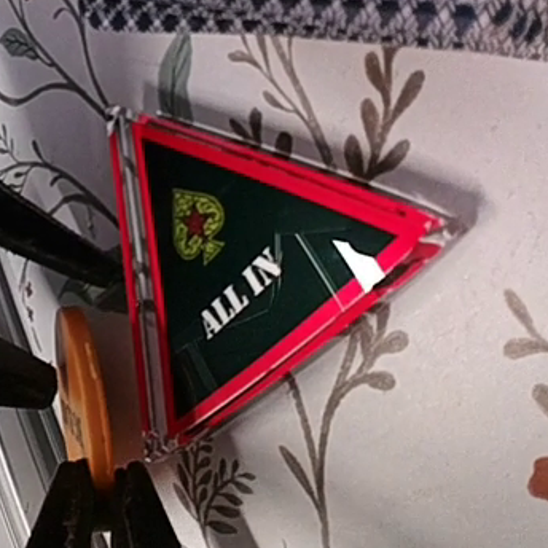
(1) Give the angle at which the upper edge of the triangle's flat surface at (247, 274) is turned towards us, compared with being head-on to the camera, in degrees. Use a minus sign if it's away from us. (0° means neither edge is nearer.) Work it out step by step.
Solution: Normal (right, down, forward): x=-0.56, y=0.10, z=-0.82
Result: 7
